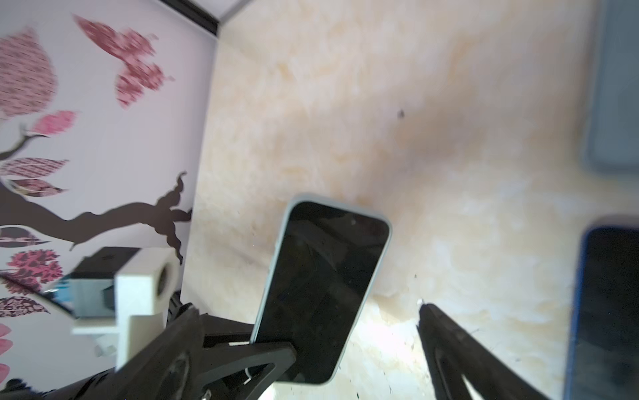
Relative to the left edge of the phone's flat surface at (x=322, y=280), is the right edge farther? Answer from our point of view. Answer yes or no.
Yes.

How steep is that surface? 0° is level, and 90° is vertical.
54°.

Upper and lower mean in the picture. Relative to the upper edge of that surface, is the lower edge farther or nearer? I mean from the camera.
Farther.

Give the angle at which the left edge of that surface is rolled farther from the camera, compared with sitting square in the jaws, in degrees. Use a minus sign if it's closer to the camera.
-6

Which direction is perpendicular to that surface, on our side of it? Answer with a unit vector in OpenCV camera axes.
(0.15, 0.35, -0.92)

